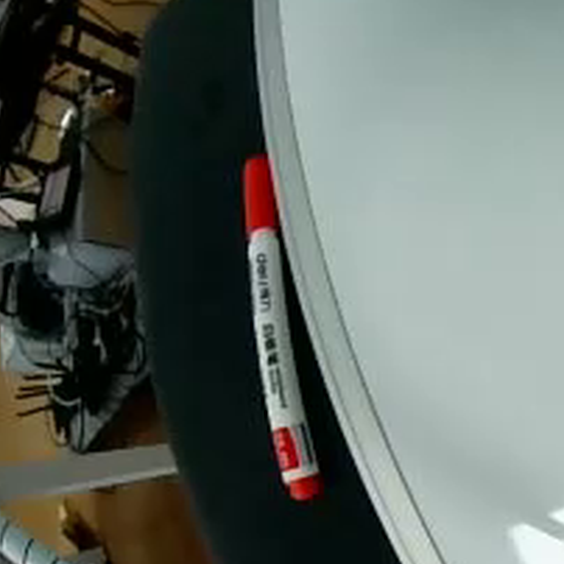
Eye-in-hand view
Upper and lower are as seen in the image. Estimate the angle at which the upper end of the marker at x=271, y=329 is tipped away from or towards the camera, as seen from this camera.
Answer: Away from the camera by 18 degrees
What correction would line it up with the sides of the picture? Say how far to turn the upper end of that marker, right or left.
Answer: Turn it right by 8 degrees
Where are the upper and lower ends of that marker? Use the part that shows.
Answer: x=259, y=156 and x=307, y=499
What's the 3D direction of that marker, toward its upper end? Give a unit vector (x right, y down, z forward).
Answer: [-0.14, -0.93, 0.35]
